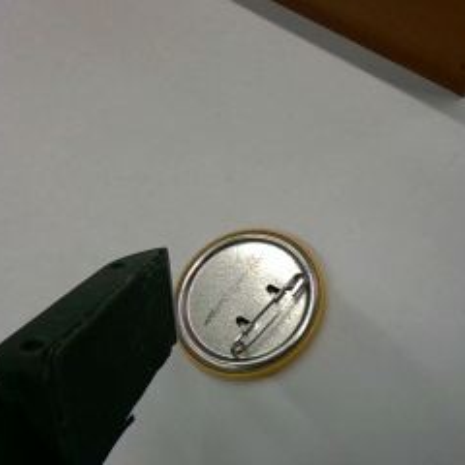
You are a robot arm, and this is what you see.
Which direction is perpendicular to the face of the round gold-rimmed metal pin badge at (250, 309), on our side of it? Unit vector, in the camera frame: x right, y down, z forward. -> (-0.31, -0.45, -0.84)
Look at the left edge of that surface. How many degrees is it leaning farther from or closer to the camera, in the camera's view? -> 17 deg farther
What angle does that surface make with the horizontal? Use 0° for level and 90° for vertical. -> 1 deg
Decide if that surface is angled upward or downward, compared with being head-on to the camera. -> Up
